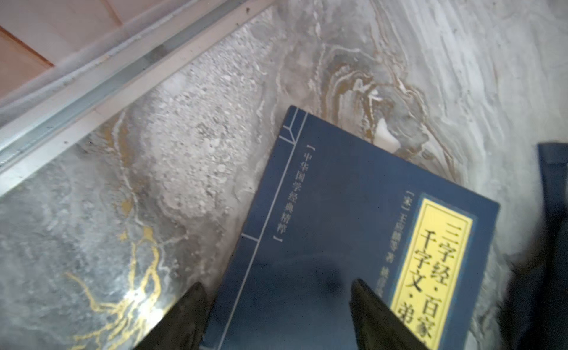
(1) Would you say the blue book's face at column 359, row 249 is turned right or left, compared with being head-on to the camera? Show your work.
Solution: Normal (right, down, forward): (0.13, -0.11, -0.98)
Result: Right
